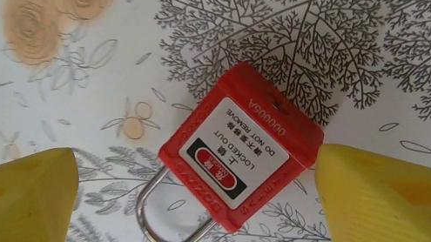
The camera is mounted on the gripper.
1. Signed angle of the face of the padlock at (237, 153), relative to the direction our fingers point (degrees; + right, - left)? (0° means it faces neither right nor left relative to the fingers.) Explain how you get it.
Normal (right, down, forward): x=-0.37, y=0.34, z=-0.87
Fingers: x=-0.06, y=-0.64, z=0.77
Result: -27
